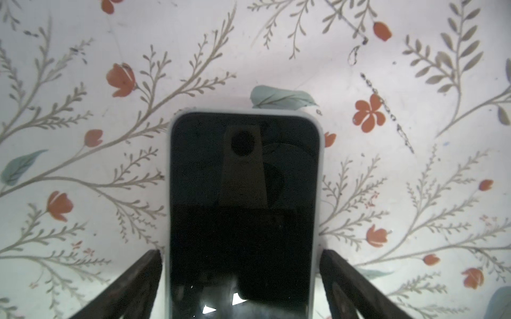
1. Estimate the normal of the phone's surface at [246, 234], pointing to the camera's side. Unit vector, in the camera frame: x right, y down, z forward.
x=0.07, y=0.07, z=-1.00
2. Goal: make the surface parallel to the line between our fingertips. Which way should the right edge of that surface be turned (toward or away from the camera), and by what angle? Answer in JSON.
{"turn": "none", "degrees": 0}
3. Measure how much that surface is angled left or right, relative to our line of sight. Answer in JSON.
{"direction": "right", "degrees": 1}
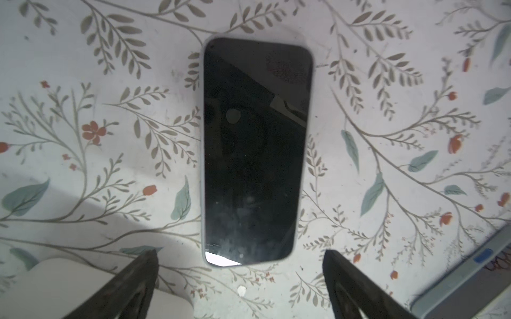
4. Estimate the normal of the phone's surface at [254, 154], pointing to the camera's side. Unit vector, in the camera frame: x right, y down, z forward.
x=0.22, y=0.25, z=-0.94
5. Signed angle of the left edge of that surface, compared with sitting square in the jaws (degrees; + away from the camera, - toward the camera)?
-9
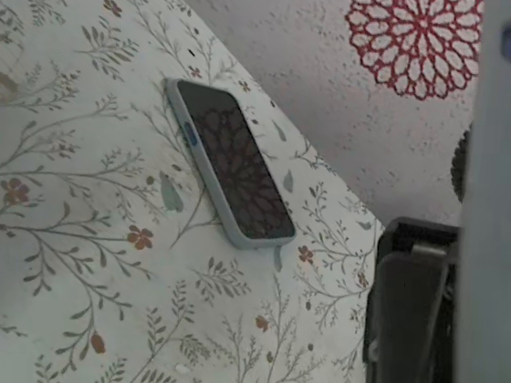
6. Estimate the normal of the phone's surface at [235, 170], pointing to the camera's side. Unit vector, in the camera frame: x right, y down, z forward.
x=0.65, y=-0.54, z=-0.54
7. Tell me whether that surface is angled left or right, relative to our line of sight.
right
